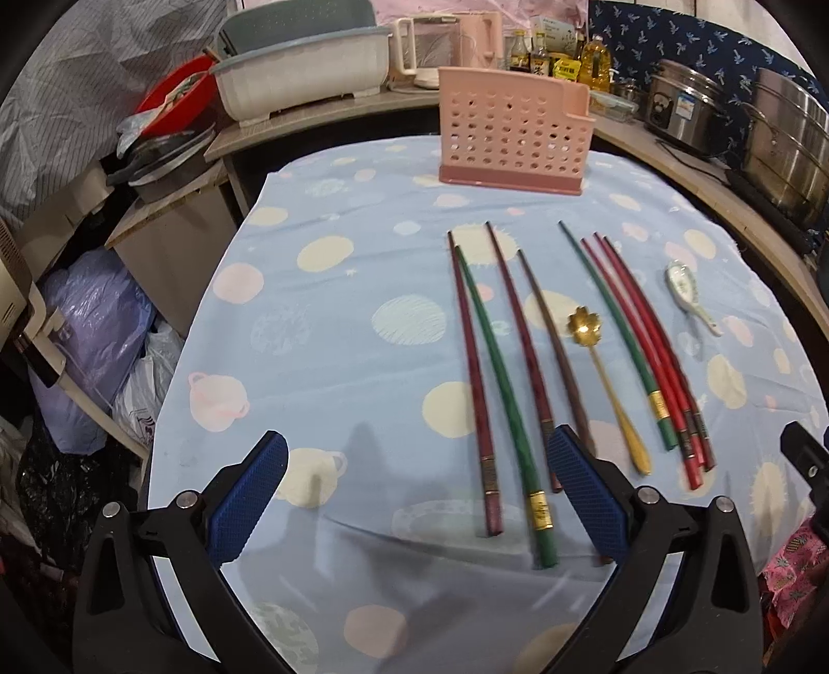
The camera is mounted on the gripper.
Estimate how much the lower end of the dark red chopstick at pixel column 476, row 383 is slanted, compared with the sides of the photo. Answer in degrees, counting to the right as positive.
8
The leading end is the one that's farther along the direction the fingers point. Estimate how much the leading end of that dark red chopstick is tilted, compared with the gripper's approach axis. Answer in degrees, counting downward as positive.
-35
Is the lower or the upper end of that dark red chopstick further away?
The upper end.
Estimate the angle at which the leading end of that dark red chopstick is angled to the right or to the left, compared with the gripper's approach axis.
To the left by 1°.
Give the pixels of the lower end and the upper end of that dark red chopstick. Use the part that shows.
column 494, row 535 and column 449, row 231
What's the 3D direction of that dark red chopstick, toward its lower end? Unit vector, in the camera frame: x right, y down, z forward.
x=0.02, y=0.77, z=-0.63
